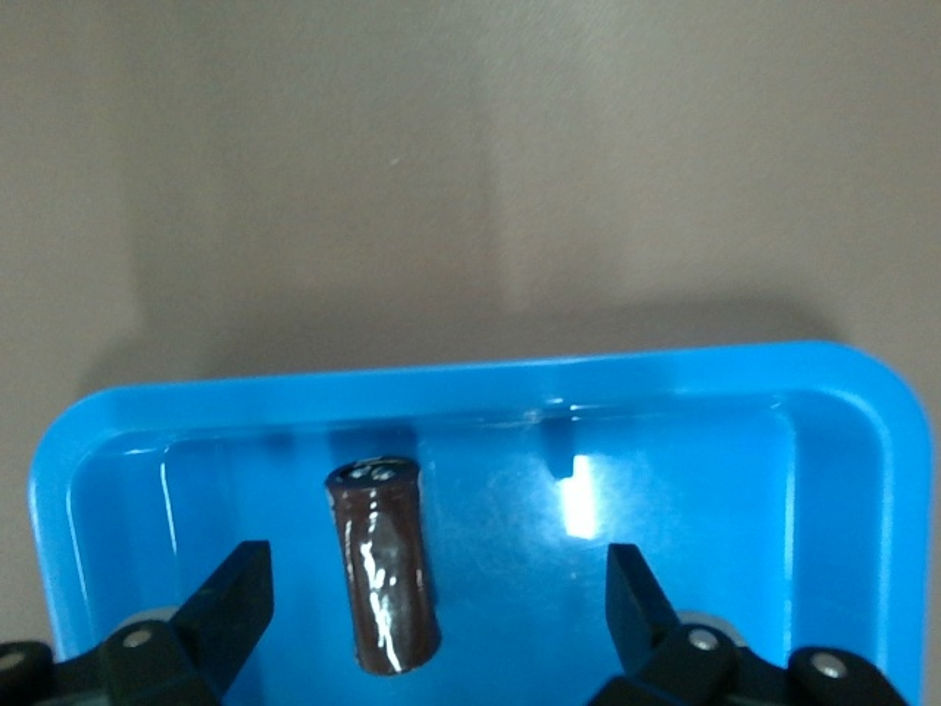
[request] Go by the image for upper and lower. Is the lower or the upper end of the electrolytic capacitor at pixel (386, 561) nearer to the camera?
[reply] The upper end.
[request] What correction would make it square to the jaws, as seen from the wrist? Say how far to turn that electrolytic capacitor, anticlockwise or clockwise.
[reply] Turn it 6 degrees clockwise.
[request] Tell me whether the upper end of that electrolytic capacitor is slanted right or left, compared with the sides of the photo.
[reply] Left.
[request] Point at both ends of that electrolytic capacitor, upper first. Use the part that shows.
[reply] (370, 459) and (403, 673)
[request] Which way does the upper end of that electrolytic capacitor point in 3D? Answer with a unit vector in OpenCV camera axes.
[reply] x=-0.13, y=-0.99, z=-0.10
